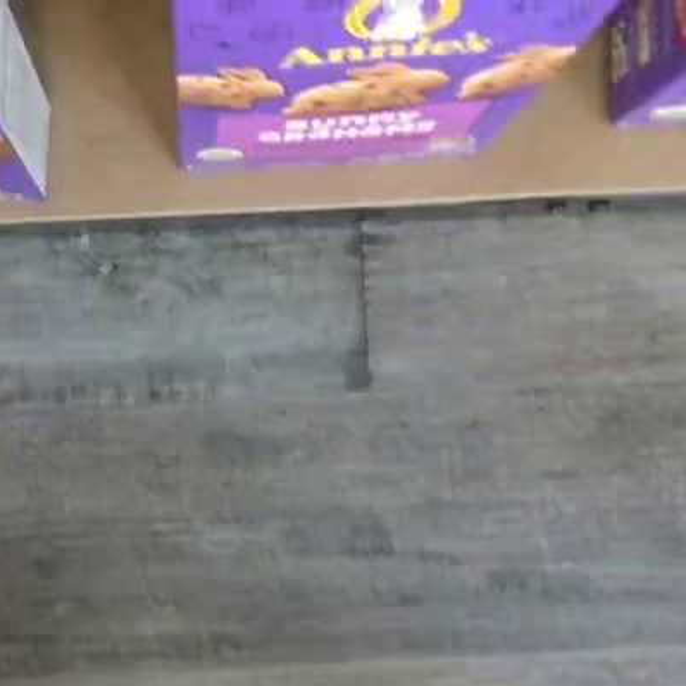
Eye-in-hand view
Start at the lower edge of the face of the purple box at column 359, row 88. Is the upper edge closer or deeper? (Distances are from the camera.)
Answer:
Closer.
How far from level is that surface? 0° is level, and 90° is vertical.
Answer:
89°.
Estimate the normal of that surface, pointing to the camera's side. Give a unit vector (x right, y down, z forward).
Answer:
[0.06, 0.99, -0.09]
